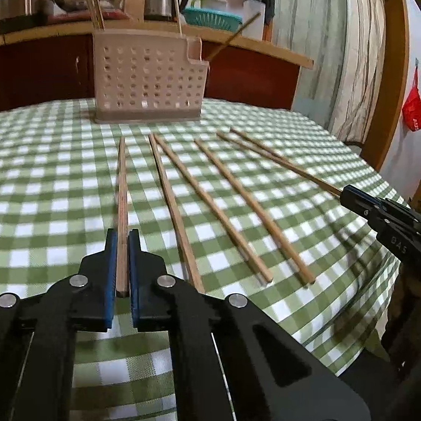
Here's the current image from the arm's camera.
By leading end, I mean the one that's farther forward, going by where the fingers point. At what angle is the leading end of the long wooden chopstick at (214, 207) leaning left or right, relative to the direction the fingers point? 15° left
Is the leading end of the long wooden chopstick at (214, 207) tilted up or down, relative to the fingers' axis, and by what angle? 20° up
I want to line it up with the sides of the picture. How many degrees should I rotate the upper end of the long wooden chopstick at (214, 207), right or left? Turn it 38° right
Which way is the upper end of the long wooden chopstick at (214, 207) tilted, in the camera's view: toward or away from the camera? Away
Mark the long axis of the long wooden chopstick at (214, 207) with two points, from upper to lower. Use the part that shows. (153, 136) and (269, 282)
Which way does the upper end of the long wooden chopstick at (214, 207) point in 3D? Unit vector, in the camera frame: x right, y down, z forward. [-0.51, -0.65, 0.56]
